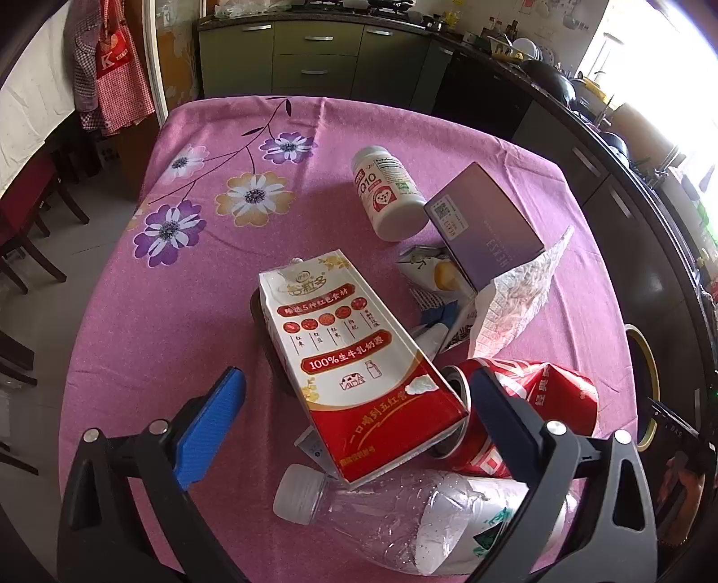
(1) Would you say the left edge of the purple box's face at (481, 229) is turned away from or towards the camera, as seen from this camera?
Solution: away
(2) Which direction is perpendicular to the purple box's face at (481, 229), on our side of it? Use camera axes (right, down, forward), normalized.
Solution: (-0.68, -0.05, -0.73)
